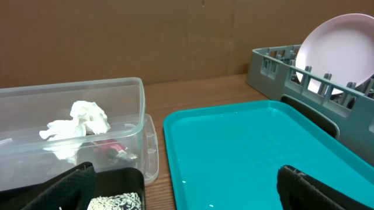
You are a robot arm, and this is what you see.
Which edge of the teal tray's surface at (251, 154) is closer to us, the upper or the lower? Lower.
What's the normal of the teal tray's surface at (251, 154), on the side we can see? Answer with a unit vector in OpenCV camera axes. x=-0.02, y=-0.86, z=-0.50
